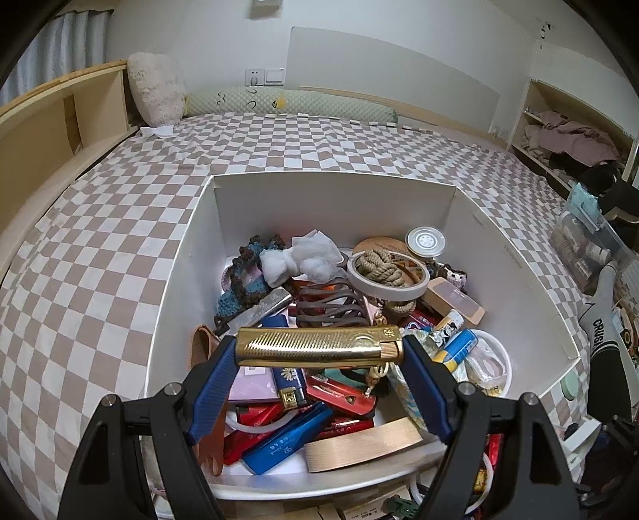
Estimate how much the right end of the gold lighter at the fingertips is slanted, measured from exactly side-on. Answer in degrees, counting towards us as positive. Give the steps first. Ends: right (402, 343); left (235, 347)
Axis, left to right (right, down, forward): (1.00, -0.01, 0.02)
Result: -1
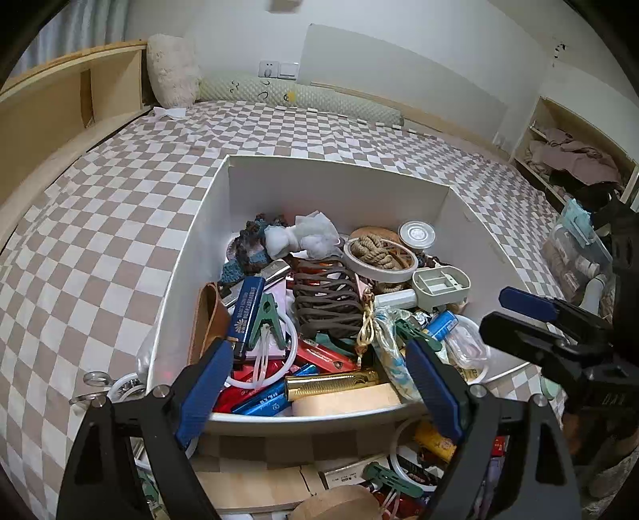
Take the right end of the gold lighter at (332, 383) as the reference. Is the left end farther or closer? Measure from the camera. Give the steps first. Ends: left (285, 388); right (378, 375)
Axis, right to left (right, down, forward): (-0.95, -0.02, -0.30)
Result: closer
